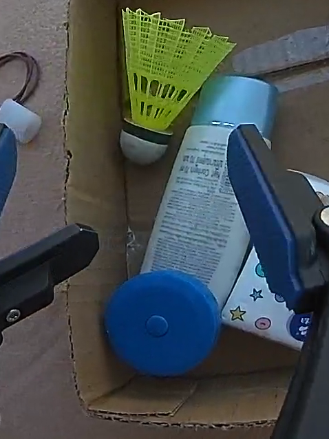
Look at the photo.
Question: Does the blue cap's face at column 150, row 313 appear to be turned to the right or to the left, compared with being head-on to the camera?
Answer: Left.

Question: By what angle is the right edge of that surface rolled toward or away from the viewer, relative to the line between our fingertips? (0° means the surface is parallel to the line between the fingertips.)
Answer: Toward by 24 deg.

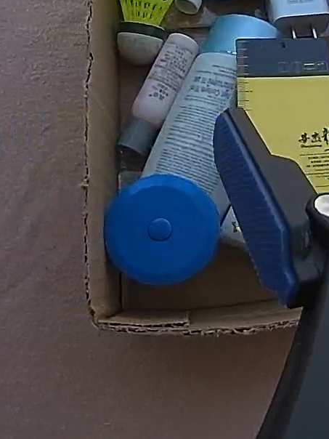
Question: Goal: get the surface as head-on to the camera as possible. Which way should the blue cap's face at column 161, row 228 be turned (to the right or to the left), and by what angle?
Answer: Turn it right by 8 deg.

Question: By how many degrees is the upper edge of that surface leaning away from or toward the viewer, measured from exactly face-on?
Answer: Away by 3 deg.

